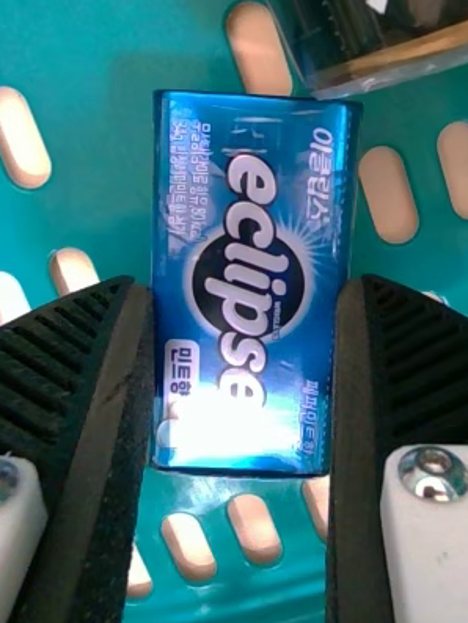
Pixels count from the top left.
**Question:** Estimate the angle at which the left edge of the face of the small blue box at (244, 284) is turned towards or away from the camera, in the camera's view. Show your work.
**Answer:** Normal (right, down, forward): x=-0.09, y=0.26, z=-0.96
Result: 4 degrees away from the camera

